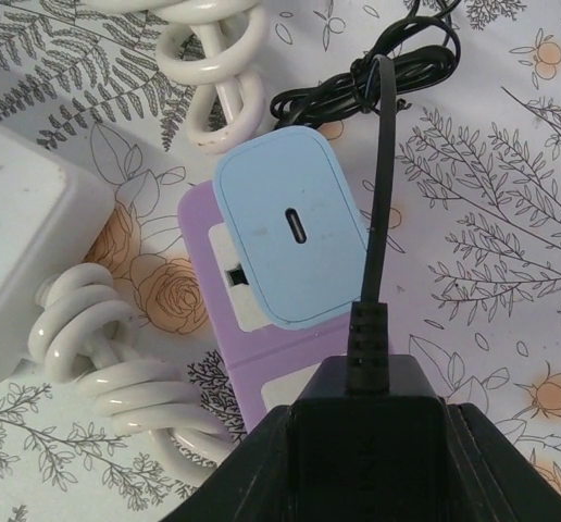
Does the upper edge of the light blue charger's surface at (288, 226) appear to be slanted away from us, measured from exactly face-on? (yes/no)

yes

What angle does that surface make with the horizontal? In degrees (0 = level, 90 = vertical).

1°

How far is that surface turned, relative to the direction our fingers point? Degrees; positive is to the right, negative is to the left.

7

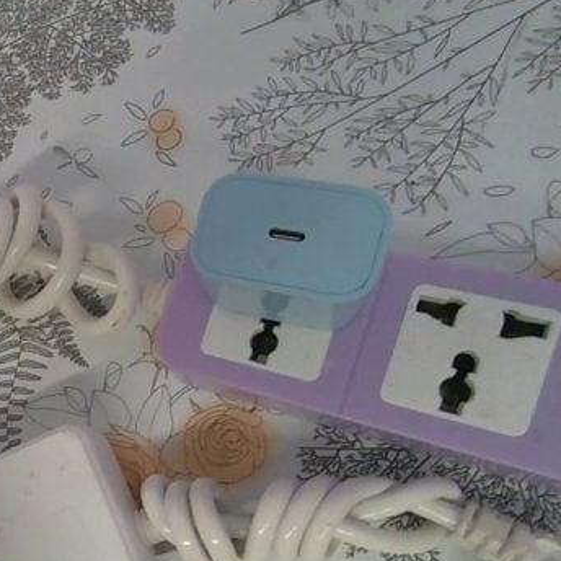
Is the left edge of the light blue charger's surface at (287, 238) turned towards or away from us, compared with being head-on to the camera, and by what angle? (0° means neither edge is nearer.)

away from us by 1°

